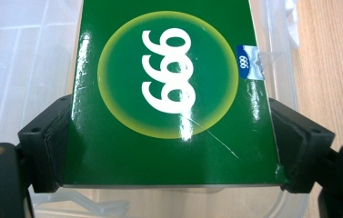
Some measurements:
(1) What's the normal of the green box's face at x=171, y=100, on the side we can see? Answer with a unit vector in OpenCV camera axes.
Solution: (0.10, -0.23, -0.97)
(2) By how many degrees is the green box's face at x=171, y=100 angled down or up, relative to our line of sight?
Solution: 16 degrees up
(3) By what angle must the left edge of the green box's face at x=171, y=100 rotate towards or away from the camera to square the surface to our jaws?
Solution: 0 degrees
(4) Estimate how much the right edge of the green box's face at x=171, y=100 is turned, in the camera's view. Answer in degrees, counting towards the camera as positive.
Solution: -6
